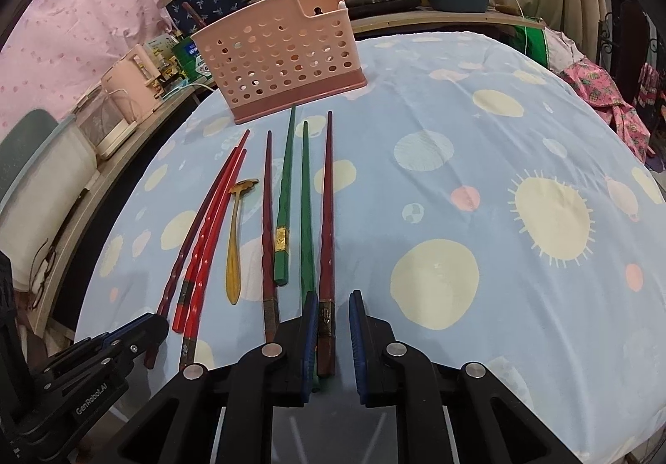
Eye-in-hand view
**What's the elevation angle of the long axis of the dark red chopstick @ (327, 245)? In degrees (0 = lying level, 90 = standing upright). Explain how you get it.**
Ends: lower (326, 379); upper (329, 111)
Axis, upper to lower (right, down, forward): x=0.00, y=0.80, z=-0.60
Up: x=-0.28, y=-0.57, z=-0.77
Result: 1 degree.

